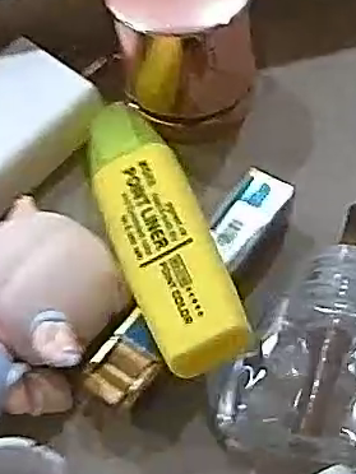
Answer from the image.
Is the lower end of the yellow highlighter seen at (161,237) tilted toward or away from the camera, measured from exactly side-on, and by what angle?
Toward by 46°.
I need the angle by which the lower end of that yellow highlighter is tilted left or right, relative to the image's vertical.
Right by 22°.
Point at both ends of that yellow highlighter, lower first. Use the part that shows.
(215,368) and (109,105)
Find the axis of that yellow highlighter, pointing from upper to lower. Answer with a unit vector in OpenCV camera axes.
x=0.28, y=0.67, z=-0.69
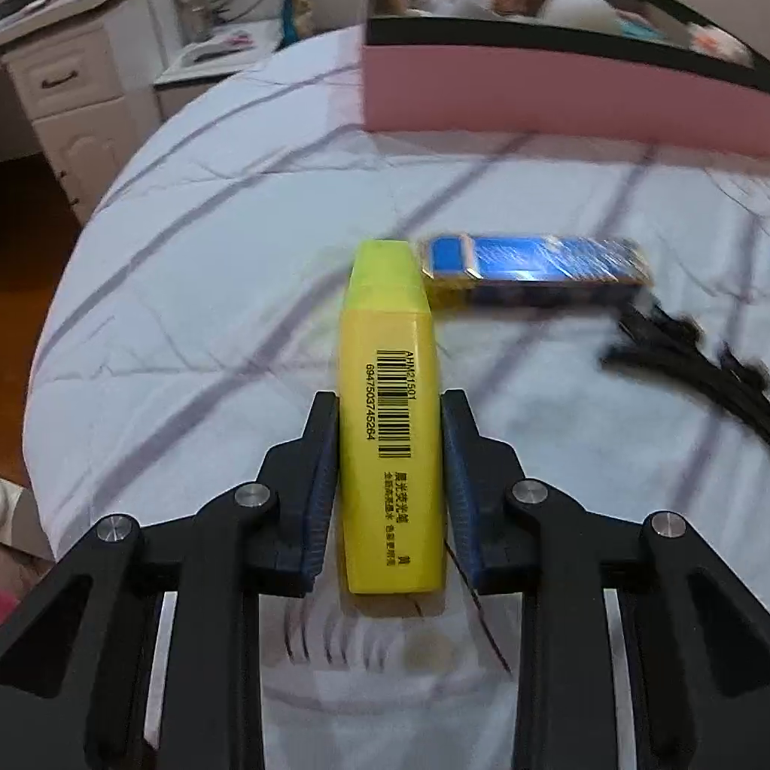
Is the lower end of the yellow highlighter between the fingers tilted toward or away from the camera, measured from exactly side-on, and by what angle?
Toward by 12°.
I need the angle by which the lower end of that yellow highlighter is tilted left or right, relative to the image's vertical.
Right by 1°.
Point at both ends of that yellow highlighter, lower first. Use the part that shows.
(392,593) and (387,240)
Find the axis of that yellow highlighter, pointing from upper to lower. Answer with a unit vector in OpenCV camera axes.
x=0.01, y=0.97, z=-0.25
